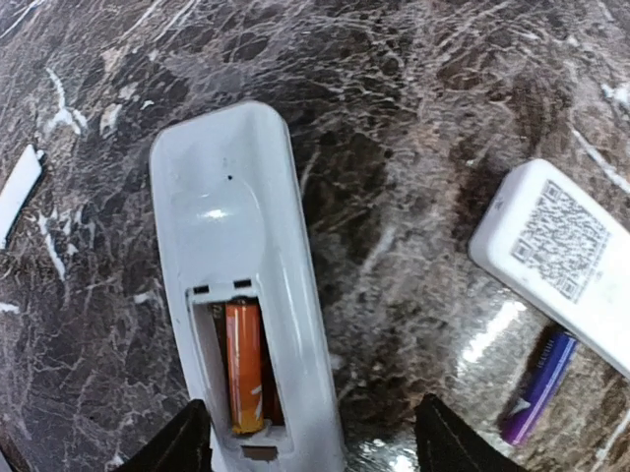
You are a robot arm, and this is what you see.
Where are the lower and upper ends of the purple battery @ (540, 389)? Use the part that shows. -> (507, 442) and (568, 333)
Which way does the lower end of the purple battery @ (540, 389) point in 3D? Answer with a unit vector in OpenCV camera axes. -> [-0.39, 0.92, 0.04]
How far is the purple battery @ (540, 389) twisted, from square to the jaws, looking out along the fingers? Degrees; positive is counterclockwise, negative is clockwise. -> -26
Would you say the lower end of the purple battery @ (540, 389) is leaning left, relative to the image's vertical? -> yes
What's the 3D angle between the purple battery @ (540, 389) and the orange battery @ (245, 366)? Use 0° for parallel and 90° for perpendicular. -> 23°
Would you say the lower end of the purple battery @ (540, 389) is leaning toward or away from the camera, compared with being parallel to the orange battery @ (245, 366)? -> toward the camera
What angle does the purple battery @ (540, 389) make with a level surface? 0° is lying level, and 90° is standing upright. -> 0°
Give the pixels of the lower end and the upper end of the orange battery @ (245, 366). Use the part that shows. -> (247, 434) and (244, 299)
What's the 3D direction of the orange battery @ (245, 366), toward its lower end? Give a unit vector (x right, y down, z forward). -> [-0.02, 1.00, -0.04]
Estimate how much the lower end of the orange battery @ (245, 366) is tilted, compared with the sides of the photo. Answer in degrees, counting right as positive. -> 1
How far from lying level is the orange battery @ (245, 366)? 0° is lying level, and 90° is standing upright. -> 1°
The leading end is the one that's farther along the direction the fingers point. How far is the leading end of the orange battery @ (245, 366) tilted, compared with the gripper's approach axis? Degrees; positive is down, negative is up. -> -64
